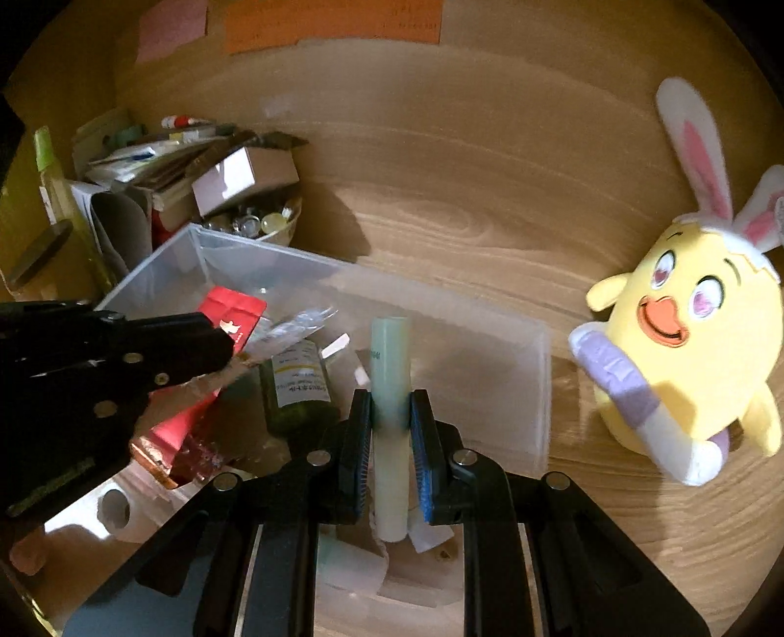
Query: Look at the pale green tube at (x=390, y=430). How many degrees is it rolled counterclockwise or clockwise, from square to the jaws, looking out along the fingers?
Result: 0 degrees
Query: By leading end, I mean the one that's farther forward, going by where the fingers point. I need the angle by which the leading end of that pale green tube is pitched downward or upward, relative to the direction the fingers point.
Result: 71 degrees up
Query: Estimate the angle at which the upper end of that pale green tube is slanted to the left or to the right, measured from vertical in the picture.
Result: 0 degrees
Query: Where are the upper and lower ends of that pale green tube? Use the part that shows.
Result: (x=390, y=317) and (x=389, y=541)
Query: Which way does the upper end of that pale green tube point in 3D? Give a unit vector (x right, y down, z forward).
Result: [0.00, -1.00, 0.09]
